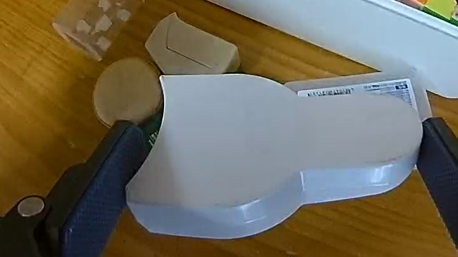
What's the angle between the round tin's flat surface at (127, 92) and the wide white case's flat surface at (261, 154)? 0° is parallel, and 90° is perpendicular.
19°
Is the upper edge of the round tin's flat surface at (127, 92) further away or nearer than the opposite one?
Further away
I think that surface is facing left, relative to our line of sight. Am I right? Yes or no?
Yes
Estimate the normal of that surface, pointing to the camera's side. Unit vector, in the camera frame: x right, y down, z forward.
[-0.17, -0.29, -0.94]
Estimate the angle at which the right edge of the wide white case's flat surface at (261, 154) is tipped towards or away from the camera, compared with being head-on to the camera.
5° towards
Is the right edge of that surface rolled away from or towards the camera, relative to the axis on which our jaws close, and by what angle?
2° towards
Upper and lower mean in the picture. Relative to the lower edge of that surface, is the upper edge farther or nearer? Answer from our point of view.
Farther
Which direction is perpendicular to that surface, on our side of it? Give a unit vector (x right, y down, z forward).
[-0.13, -0.58, -0.80]
